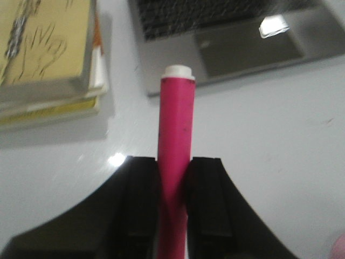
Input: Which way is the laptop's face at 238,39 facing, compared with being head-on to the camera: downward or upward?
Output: Upward
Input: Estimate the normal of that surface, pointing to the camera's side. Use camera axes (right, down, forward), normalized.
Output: (-0.02, -0.48, -0.88)
